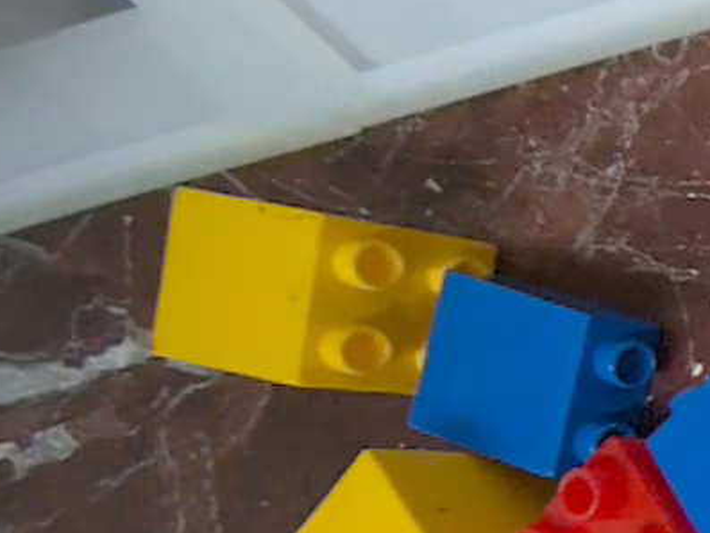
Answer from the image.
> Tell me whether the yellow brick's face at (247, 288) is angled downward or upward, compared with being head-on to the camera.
Up
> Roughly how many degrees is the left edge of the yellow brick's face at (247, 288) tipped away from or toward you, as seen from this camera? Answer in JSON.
{"direction": "away", "degrees": 60}
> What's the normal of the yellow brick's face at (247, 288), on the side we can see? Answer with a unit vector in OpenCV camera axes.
x=-0.84, y=-0.10, z=-0.54
